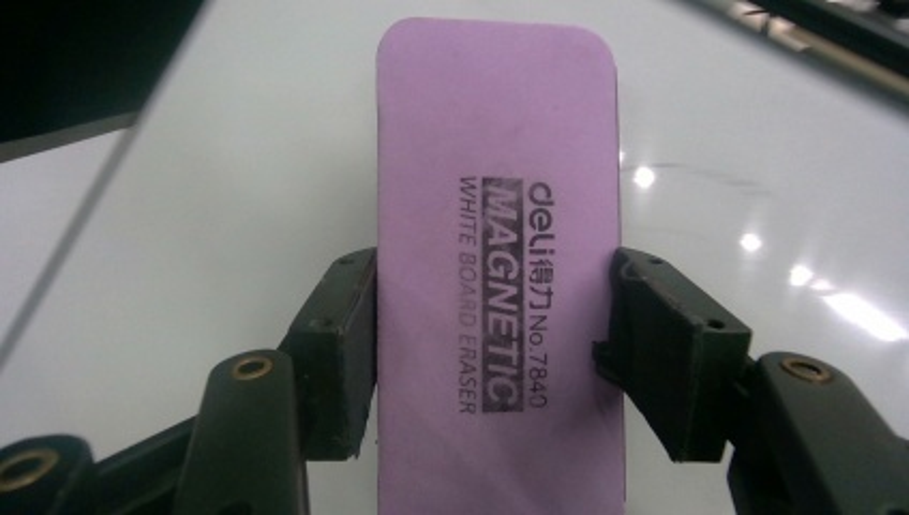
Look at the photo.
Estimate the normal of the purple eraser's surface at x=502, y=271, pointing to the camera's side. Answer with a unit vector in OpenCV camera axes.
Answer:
[0.10, 0.00, -1.00]
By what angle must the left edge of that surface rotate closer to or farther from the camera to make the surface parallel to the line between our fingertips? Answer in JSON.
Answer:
{"turn": "farther", "degrees": 5}
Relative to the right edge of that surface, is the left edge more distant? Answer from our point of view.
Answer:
No.
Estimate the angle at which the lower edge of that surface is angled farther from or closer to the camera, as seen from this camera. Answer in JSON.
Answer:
{"direction": "farther", "degrees": 2}
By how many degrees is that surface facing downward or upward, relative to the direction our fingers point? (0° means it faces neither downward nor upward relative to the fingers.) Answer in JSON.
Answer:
{"direction": "up", "degrees": 18}
